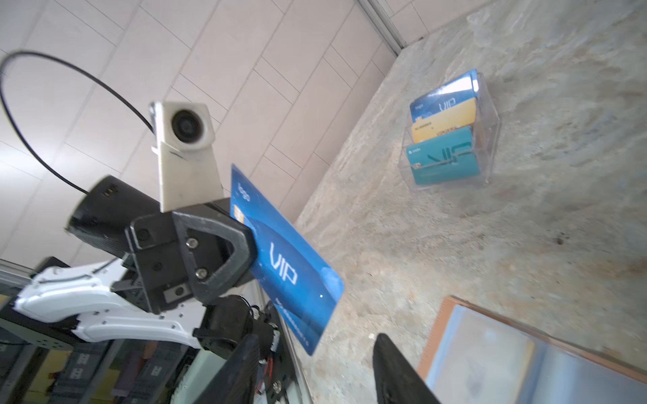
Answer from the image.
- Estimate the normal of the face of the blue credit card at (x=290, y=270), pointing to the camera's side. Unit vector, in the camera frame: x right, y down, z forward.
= (-0.70, 0.19, -0.69)
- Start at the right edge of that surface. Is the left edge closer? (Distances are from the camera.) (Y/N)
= N
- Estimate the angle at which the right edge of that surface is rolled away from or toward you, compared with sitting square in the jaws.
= toward me by 47°
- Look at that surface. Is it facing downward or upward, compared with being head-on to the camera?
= downward
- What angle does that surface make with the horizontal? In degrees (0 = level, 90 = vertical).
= 44°
